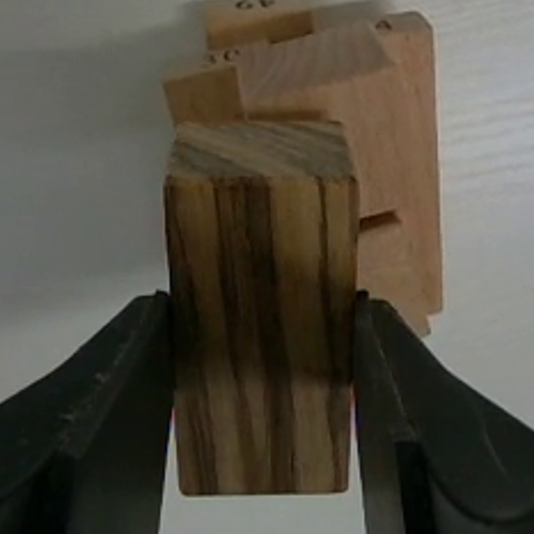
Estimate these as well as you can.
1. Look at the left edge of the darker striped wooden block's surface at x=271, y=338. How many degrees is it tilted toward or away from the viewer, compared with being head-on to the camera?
2° away from the viewer
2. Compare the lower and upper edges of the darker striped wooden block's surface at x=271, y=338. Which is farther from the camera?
the lower edge
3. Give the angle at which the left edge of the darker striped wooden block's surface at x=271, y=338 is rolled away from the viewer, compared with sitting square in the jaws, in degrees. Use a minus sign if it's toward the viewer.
0
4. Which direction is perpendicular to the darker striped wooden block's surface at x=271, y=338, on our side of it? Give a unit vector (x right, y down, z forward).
[-0.03, 0.44, -0.90]
